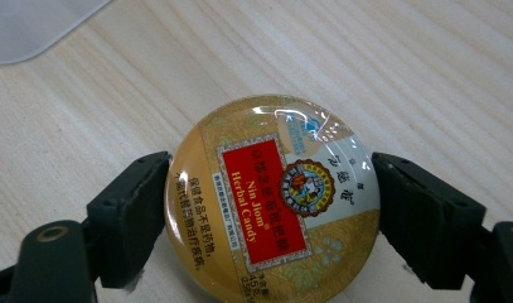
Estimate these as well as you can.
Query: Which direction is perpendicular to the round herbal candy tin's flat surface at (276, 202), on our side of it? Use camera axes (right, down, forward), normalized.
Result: (0.06, -0.14, -0.99)
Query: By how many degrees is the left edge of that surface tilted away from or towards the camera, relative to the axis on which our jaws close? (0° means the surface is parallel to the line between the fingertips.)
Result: 1 degree towards
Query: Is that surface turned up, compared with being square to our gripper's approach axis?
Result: yep
